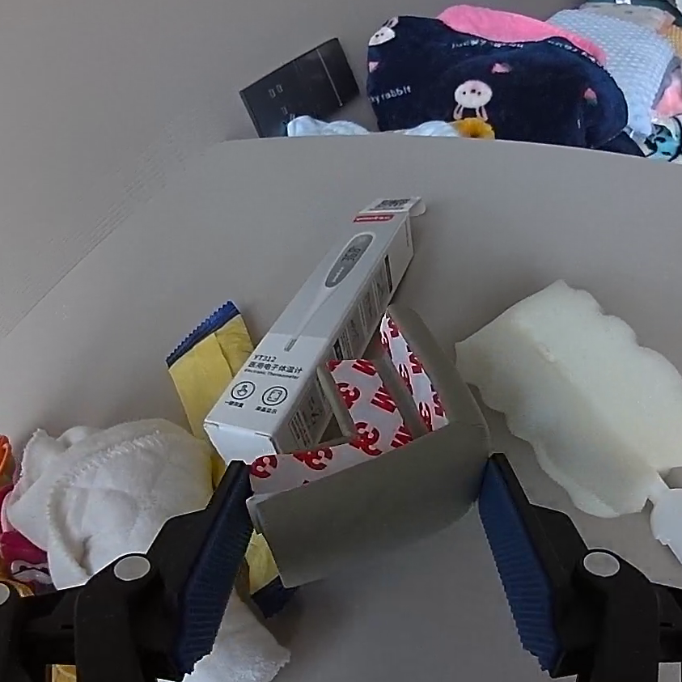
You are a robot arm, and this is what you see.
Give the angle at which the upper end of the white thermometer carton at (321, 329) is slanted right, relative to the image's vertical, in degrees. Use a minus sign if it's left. 32
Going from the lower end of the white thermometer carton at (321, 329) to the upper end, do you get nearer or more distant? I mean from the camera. More distant.
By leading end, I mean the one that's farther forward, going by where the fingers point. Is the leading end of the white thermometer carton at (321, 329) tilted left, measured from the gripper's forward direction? Nope.
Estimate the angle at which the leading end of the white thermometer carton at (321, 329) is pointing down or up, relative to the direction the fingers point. 29° up.
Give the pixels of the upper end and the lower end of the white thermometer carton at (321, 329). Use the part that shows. (411, 192) and (236, 467)
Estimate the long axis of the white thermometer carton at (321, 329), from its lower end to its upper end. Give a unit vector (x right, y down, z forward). [0.37, -0.64, 0.67]
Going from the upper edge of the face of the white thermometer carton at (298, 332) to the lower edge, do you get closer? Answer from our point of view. Yep.
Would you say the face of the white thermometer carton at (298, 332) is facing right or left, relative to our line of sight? Left.
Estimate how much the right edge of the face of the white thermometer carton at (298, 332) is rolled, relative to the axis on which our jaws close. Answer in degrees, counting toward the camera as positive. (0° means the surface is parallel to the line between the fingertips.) 11
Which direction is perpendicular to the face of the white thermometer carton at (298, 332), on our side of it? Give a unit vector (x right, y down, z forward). [-0.21, -0.76, -0.61]
